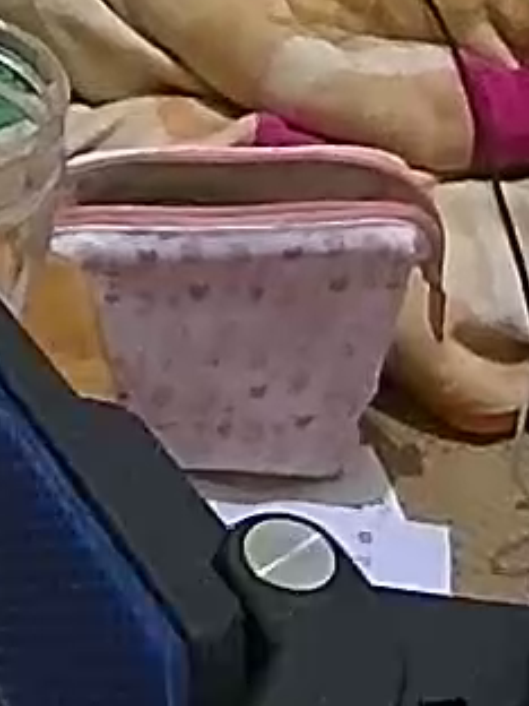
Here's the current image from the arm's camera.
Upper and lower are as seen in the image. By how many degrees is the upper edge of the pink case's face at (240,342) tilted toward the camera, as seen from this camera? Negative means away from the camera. 38
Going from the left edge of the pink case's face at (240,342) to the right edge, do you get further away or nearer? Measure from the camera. Further away.
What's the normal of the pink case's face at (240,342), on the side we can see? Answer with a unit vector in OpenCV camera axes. [0.29, 0.59, -0.75]
